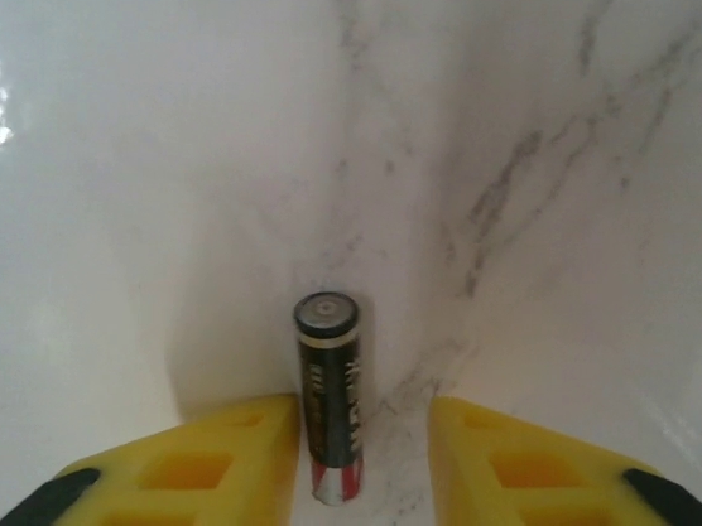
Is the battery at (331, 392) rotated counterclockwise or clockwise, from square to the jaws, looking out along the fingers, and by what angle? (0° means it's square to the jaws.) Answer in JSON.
{"direction": "CCW", "degrees": 1}
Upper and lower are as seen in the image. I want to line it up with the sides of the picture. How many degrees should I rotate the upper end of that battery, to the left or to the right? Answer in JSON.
{"turn": "right", "degrees": 4}
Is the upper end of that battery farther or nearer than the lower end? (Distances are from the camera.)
Nearer.
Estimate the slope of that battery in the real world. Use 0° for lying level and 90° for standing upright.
1 deg.
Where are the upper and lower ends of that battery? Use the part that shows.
(324, 291) and (338, 505)
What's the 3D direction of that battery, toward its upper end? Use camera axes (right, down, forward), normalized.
[-0.03, -0.85, -0.53]
